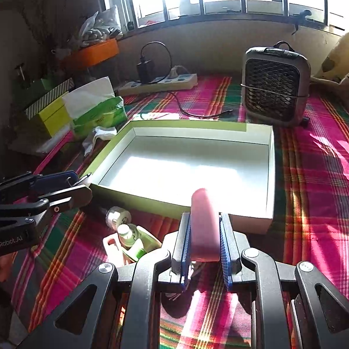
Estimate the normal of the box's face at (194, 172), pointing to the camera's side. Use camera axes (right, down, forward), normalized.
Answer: x=-0.23, y=-0.66, z=-0.71
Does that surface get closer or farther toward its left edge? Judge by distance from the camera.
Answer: farther
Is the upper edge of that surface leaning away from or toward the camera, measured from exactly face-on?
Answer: away
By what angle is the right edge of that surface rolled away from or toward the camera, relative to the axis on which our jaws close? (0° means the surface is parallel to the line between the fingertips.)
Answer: 7 deg toward
